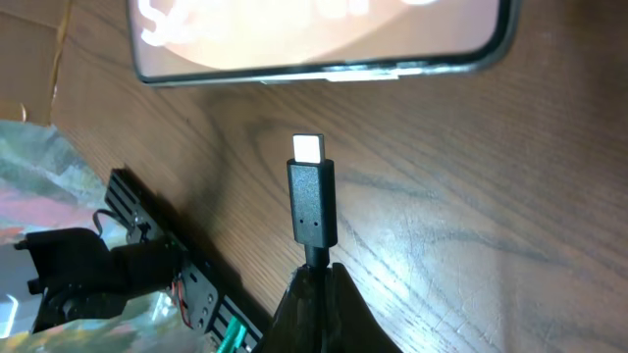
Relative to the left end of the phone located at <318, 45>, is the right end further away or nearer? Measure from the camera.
nearer
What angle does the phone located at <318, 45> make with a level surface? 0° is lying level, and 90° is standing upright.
4 deg
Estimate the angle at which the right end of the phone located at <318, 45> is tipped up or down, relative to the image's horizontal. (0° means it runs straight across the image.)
1 deg up
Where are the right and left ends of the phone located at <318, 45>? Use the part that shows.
<512, 41> and <131, 50>
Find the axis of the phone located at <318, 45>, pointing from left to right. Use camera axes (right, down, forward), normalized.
x=0.86, y=0.18, z=-0.48
